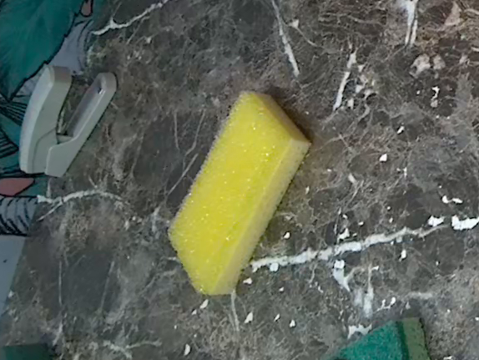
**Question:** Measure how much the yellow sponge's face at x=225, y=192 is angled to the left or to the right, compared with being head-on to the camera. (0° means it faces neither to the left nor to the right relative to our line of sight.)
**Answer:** left by 60°

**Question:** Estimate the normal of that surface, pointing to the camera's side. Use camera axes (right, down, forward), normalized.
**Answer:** (-0.85, -0.13, -0.51)

